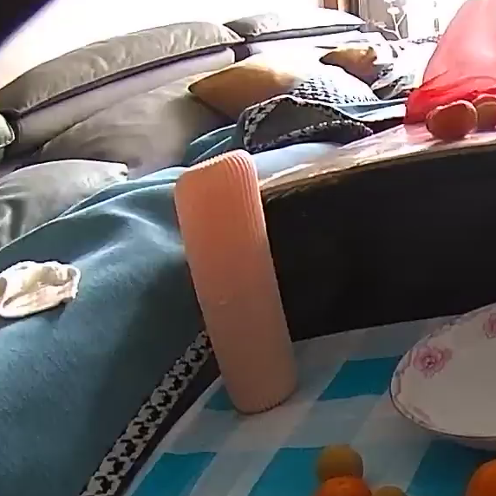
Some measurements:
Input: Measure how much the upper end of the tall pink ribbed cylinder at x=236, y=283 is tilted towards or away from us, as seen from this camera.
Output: 15 deg towards us
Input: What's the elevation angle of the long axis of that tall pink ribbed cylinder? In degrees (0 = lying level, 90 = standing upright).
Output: 85 deg
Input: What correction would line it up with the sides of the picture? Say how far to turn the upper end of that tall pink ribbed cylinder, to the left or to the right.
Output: turn it 13 deg to the right
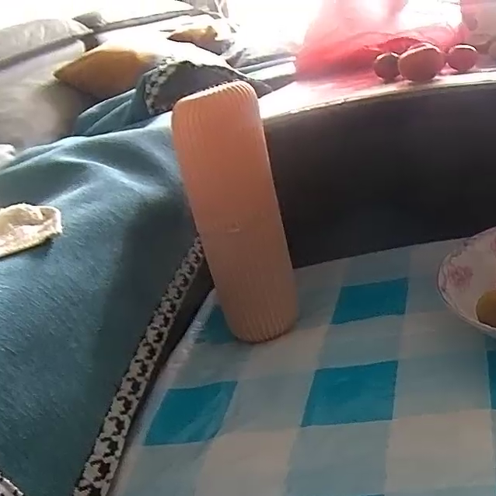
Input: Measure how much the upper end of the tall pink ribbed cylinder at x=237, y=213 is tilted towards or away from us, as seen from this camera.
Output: 17 deg towards us
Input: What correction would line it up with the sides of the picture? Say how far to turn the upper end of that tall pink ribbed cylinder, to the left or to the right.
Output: turn it 14 deg to the right
